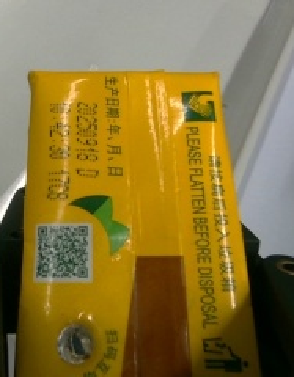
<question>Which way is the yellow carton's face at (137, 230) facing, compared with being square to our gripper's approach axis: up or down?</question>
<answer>up</answer>
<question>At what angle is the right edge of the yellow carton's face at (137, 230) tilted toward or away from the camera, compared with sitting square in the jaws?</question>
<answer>1° away from the camera</answer>
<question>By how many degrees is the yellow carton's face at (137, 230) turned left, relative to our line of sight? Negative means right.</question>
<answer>-10</answer>
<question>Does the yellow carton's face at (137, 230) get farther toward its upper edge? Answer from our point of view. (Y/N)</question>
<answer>Y</answer>
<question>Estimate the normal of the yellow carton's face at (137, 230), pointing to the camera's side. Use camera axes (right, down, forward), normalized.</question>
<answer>x=0.19, y=-0.27, z=-0.94</answer>
